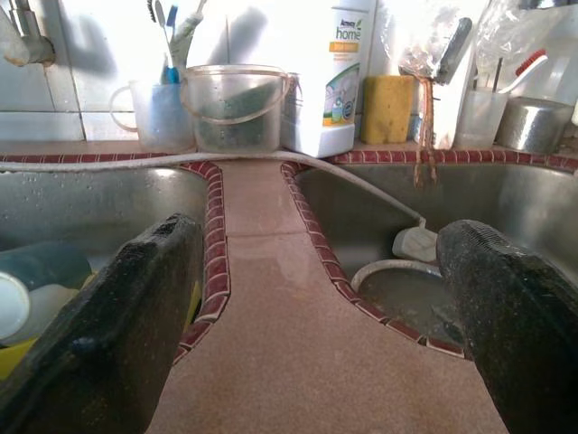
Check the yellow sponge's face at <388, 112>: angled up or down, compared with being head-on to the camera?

Down.

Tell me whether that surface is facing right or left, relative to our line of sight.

Right.

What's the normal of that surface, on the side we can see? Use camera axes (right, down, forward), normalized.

x=0.11, y=0.42, z=-0.90

